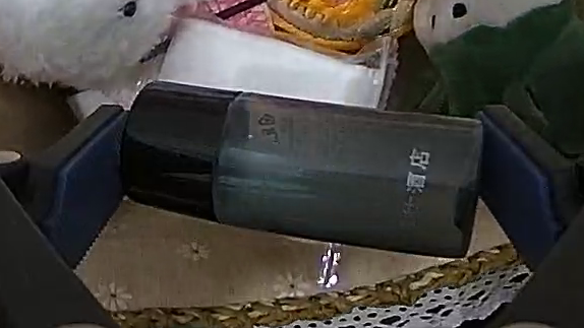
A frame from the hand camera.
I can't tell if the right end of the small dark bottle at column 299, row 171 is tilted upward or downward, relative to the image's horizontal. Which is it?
Down.
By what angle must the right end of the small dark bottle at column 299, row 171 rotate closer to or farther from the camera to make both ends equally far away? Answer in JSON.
{"turn": "farther", "degrees": 8}
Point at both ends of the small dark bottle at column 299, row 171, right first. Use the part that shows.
column 477, row 200 and column 123, row 133
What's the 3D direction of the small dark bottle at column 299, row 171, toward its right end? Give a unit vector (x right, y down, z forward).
[0.97, 0.19, -0.14]
